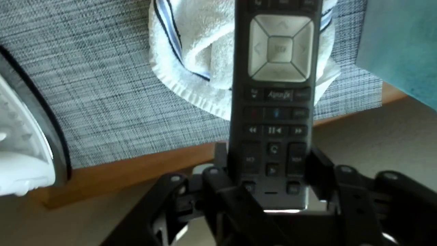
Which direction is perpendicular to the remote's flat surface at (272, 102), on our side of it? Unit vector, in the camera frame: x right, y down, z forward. x=-0.01, y=0.16, z=-0.99
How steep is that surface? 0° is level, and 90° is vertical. 21 degrees.
